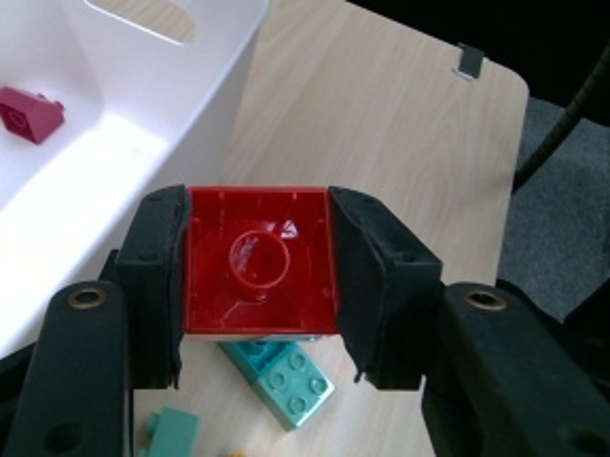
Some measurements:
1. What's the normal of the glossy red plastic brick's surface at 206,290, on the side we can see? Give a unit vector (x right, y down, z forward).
x=0.07, y=-0.25, z=-0.97
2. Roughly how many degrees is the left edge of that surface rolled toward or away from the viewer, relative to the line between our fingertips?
6 deg away from the viewer
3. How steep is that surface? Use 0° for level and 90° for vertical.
21 deg
